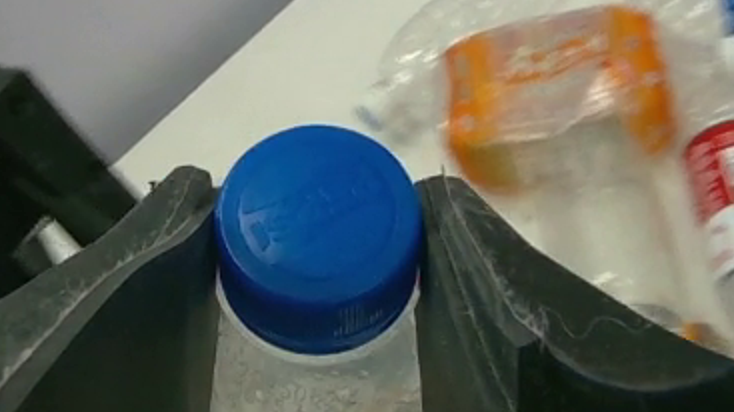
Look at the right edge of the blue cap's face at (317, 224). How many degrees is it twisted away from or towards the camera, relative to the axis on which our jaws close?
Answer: 2 degrees towards the camera
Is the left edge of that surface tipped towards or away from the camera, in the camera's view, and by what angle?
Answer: 3 degrees away from the camera
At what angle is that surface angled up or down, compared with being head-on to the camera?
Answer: 26 degrees up
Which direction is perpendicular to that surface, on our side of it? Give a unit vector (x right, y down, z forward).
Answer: [-0.01, -0.46, -0.89]
